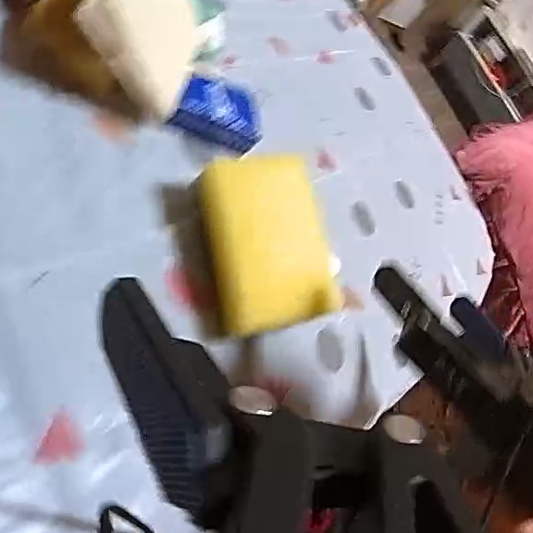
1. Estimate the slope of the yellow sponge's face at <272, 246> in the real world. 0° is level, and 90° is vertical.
17 degrees.
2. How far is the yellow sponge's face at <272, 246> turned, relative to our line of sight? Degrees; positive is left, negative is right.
-35
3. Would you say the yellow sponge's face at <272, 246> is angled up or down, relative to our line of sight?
Up.
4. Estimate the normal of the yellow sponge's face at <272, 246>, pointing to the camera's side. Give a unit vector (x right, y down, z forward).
x=0.55, y=-0.22, z=-0.81
